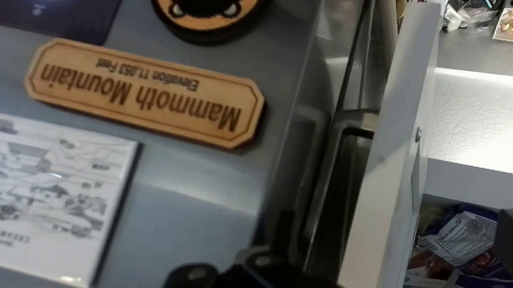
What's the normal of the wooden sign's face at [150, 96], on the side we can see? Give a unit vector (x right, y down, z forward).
(-0.26, -0.30, -0.92)
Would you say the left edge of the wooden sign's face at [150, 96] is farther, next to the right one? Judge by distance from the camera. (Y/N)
Y
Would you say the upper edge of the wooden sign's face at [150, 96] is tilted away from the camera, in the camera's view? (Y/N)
Y
